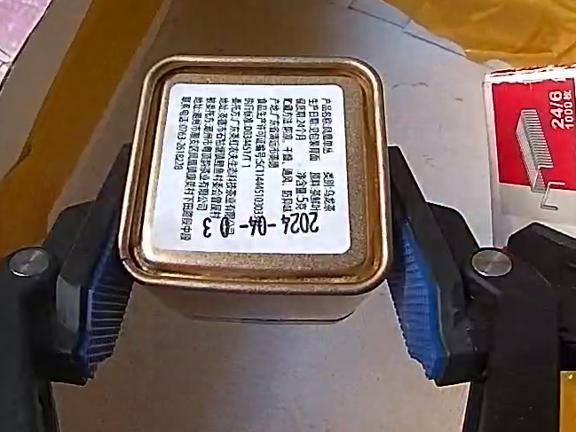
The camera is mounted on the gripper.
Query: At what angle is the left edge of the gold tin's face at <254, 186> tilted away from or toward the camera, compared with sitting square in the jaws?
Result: 2° away.
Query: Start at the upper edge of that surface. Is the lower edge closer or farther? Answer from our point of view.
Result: Closer.
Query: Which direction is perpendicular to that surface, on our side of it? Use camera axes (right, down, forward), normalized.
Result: [0.02, -0.26, -0.97]
